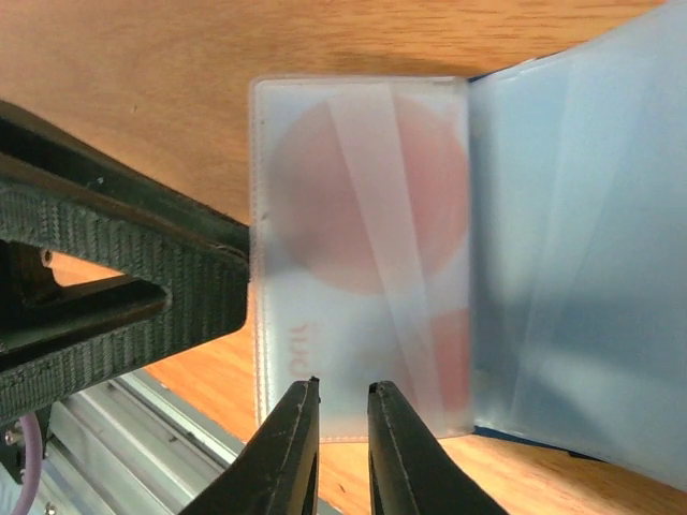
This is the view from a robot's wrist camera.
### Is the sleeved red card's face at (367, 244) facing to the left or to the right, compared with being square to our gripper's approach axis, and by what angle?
10 degrees right

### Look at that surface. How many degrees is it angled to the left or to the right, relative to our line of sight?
12 degrees right

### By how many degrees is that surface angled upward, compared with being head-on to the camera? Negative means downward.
4

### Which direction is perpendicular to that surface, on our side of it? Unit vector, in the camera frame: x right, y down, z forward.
x=0.16, y=-0.03, z=-0.99

